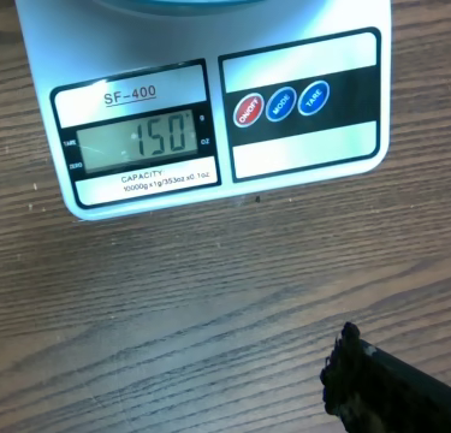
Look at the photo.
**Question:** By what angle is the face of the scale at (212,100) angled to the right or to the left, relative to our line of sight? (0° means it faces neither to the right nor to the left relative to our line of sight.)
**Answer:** right by 9 deg

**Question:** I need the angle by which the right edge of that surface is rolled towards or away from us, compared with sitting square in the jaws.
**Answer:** away by 1 deg

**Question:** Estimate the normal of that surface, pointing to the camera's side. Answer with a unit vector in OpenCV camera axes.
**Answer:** (0.18, 0.31, -0.93)

